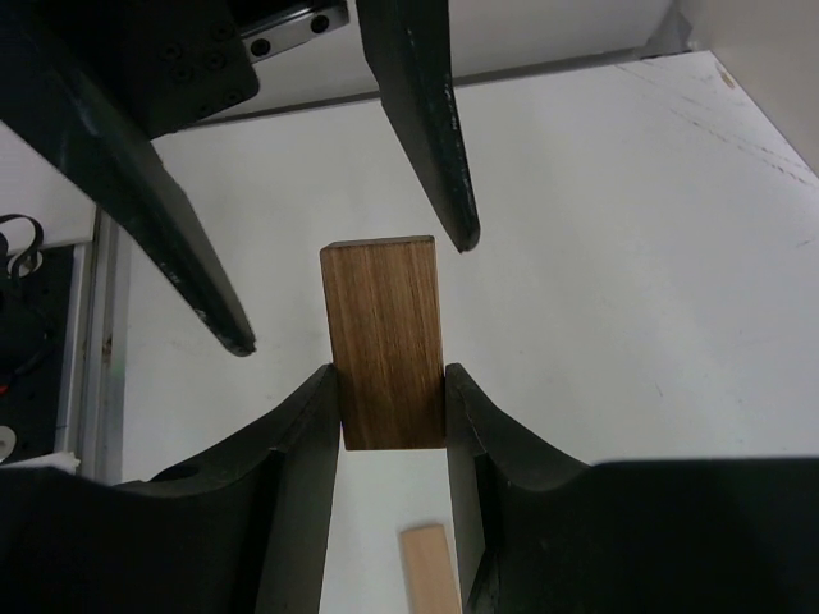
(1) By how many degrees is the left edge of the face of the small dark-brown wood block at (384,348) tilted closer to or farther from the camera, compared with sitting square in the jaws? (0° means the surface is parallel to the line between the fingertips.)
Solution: farther by 3°
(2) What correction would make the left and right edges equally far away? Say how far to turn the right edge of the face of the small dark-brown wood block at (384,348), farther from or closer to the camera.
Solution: turn it farther from the camera by 7°
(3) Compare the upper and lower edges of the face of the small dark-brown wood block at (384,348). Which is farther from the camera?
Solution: lower
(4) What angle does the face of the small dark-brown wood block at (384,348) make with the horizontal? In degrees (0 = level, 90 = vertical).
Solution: 43°
